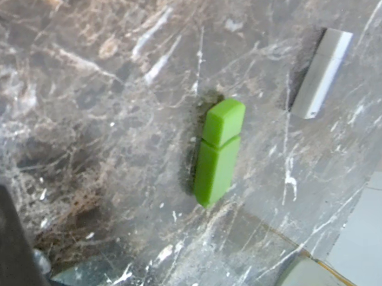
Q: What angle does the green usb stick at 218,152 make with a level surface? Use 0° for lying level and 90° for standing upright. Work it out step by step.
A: Ends: upper 231,99; lower 205,207
Axis, lower to upper (right, down, forward): [0.21, -0.79, -0.57]
Up: [0.80, 0.48, -0.36]
Result: 0 degrees.
